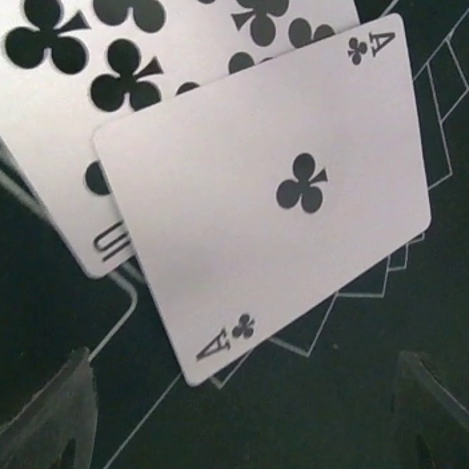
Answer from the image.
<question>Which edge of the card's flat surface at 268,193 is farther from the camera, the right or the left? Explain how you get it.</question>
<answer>Normal (right, down, forward): (0.52, 0.20, -0.83)
Result: Right.</answer>
